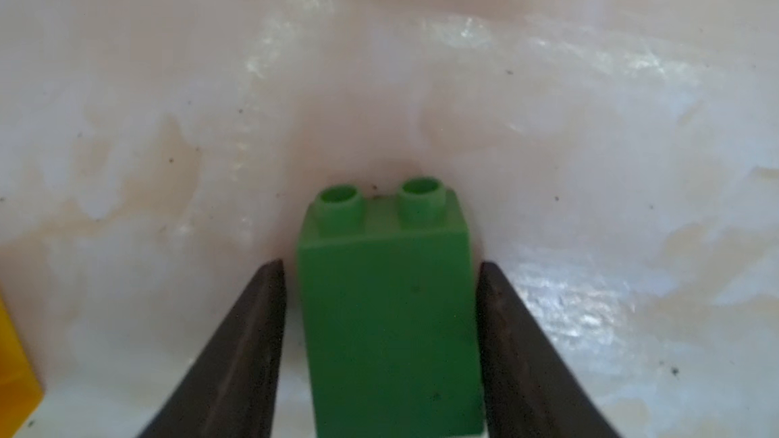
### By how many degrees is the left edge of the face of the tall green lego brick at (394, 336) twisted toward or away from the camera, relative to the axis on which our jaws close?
1° toward the camera

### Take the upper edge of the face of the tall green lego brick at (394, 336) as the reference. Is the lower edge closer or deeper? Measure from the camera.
Deeper

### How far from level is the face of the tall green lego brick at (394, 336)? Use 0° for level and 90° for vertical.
3°

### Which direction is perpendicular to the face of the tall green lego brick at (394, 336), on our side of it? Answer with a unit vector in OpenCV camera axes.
[0.04, 0.41, -0.91]

